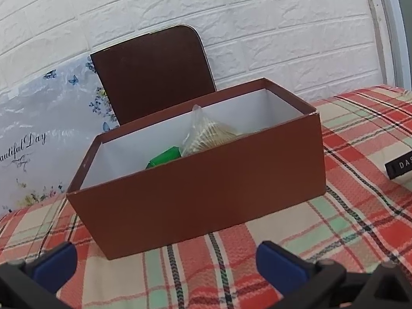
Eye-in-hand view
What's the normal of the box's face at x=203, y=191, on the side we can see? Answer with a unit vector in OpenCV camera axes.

[0.14, 0.46, -0.88]

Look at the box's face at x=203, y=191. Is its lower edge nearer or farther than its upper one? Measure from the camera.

farther

